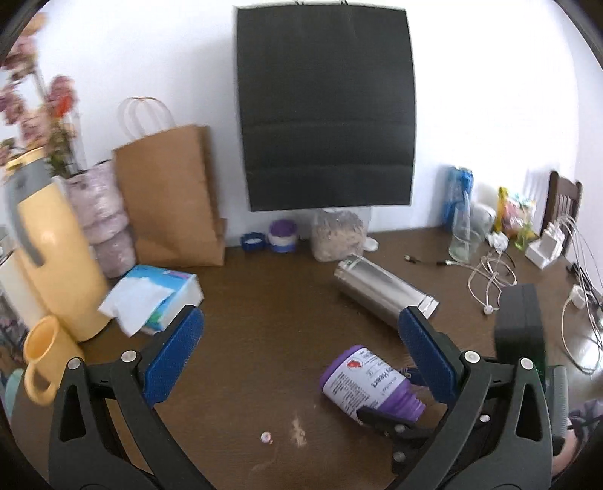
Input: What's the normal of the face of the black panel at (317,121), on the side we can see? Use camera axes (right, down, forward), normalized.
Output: (0.02, 0.49, -0.87)
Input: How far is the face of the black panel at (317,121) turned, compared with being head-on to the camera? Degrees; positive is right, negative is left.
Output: 5
